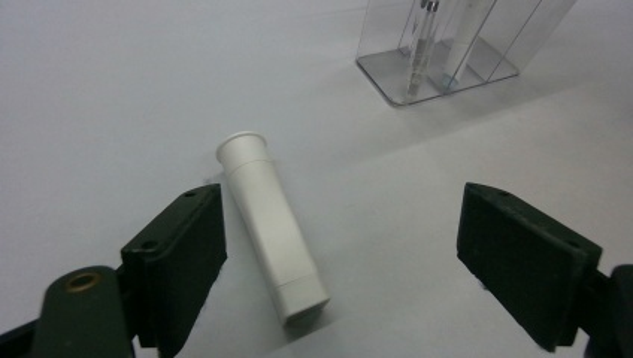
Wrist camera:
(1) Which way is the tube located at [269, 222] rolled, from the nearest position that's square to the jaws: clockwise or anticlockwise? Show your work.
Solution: Ends: upper [233, 134]; lower [307, 314]
Axis, lower to upper (right, down, forward): [-0.41, -0.79, 0.46]
Fingers: [0.00, -0.30, 0.95]
Result: anticlockwise
